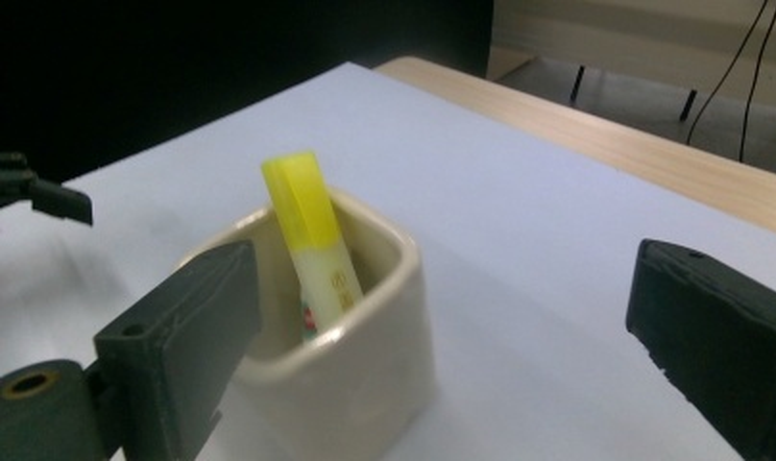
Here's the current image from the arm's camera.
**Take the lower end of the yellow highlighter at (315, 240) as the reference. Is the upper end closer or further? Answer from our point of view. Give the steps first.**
Ends: upper (288, 155); lower (341, 324)
Axis, lower to upper (right, down, forward): (-0.26, -0.95, -0.19)
Result: closer

